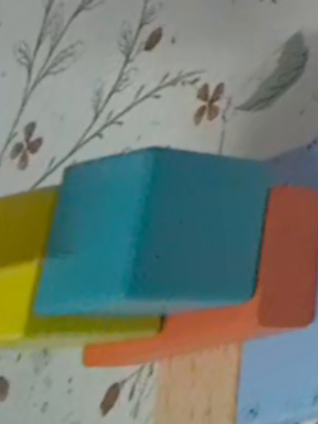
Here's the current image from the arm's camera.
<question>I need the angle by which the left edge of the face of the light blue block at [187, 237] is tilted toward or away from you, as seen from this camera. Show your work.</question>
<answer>Normal (right, down, forward): [0.56, -0.08, -0.82]
Result: Toward by 35°</answer>
